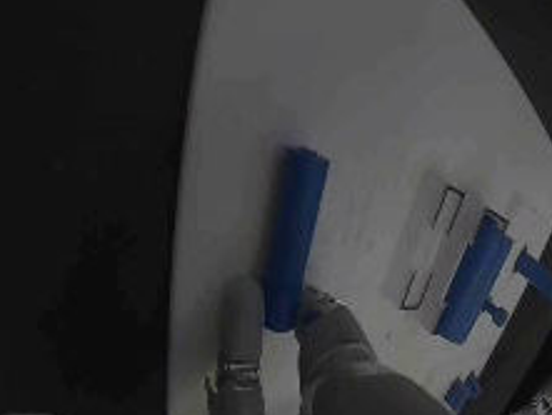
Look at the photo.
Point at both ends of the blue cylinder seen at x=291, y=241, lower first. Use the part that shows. x=273, y=331 and x=309, y=149
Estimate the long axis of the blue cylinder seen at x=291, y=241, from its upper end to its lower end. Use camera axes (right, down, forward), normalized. [-0.21, 0.95, 0.22]
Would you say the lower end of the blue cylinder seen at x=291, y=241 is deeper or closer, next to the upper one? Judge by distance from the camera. deeper
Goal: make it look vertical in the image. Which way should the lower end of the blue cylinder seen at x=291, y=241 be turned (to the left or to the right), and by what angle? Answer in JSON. {"turn": "right", "degrees": 11}
